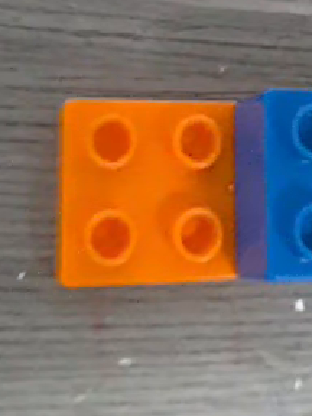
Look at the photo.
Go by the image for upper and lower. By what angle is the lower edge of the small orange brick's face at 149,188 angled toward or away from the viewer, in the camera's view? 2 degrees toward
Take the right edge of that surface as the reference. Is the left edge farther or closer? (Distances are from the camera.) closer
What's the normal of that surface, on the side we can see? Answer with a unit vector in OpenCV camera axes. [0.24, -0.01, -0.97]
